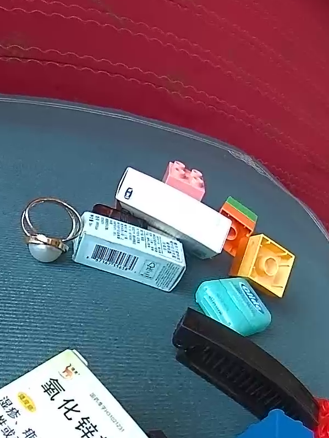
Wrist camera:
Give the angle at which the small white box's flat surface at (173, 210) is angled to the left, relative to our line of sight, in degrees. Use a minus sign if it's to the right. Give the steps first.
Normal (right, down, forward): x=0.17, y=-0.18, z=-0.97
Result: -11

